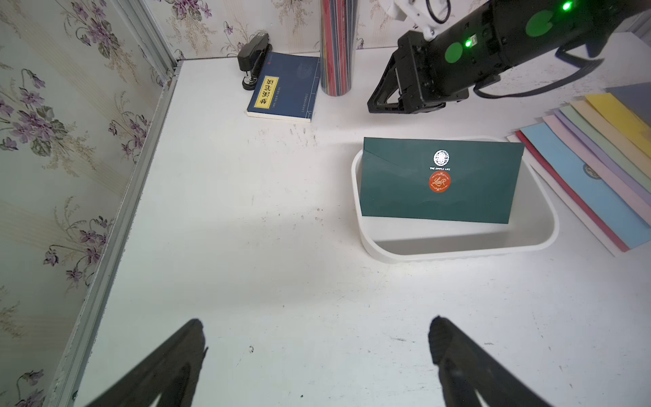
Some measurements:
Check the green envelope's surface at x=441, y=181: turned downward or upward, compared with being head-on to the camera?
down

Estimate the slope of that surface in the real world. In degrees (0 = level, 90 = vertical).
42°

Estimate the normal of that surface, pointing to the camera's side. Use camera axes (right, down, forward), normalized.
x=-0.05, y=0.26, z=-0.97

